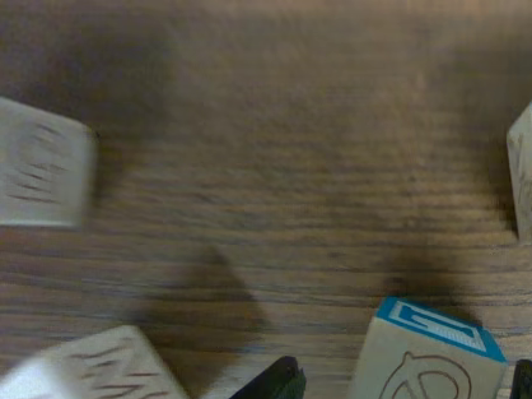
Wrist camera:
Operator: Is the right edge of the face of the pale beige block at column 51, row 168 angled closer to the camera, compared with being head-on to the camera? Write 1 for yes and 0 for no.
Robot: 0
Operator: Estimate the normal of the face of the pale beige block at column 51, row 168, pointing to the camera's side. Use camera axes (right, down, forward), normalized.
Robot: (0.87, 0.09, -0.49)
